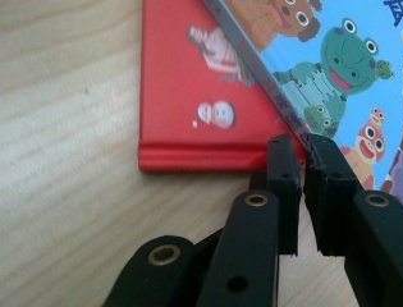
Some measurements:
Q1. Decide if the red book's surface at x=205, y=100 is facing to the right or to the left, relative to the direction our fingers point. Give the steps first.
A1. Normal (right, down, forward): x=0.20, y=-0.18, z=-0.96
Fingers: x=0.23, y=-0.30, z=0.92
Result: To the right

